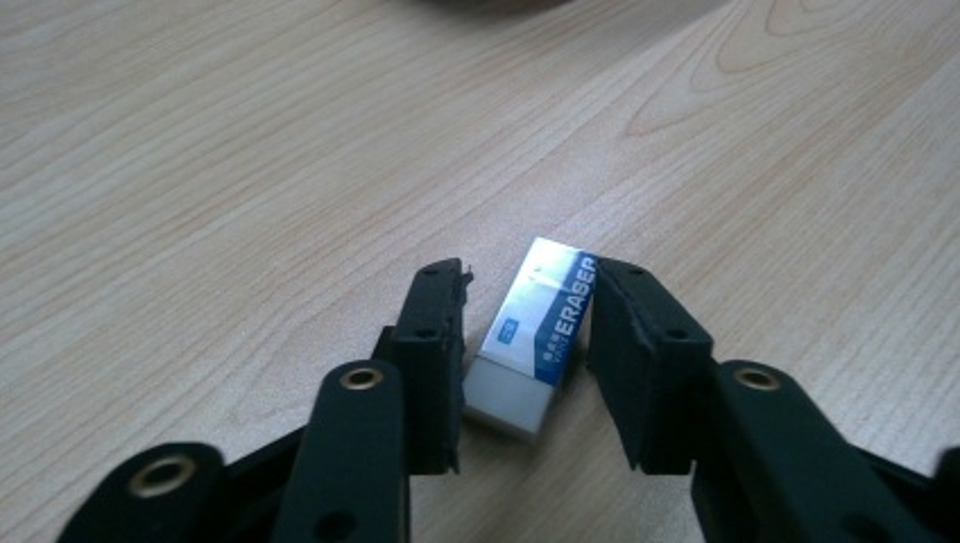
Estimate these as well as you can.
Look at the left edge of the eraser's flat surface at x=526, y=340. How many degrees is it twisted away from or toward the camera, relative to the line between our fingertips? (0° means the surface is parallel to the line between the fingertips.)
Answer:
1 degree away from the camera
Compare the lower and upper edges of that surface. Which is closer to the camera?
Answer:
the lower edge
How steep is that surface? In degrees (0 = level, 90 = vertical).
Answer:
1 degree
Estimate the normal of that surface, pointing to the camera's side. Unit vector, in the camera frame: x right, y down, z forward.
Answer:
(-0.01, -0.51, -0.86)
